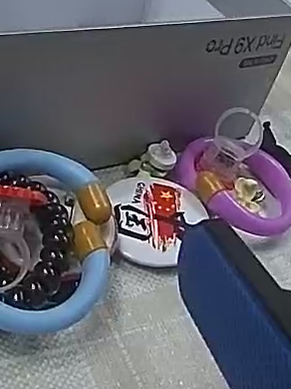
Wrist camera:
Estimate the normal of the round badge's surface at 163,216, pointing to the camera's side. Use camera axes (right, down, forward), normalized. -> [0.21, -0.71, -0.67]
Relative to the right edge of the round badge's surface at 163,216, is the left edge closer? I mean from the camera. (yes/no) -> yes
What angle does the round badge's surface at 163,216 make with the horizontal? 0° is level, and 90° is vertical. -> 8 degrees
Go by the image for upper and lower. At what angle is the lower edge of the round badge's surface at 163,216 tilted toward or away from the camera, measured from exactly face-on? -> toward the camera by 45 degrees
